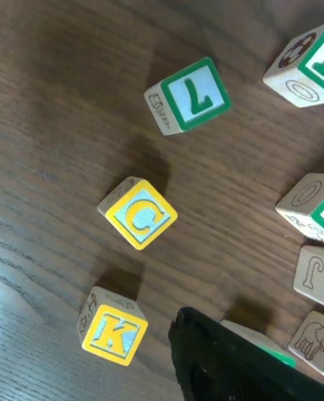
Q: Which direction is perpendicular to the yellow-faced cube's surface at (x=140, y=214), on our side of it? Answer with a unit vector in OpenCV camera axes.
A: (0.32, 0.12, -0.94)
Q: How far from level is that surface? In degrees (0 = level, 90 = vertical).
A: 0°
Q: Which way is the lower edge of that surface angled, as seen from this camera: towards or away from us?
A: away
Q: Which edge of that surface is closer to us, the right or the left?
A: left
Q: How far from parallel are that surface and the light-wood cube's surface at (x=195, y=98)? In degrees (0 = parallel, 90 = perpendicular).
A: 1°
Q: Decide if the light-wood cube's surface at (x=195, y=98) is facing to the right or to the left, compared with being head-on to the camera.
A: right
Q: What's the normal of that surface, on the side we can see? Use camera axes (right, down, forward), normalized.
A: (0.29, 0.13, -0.95)
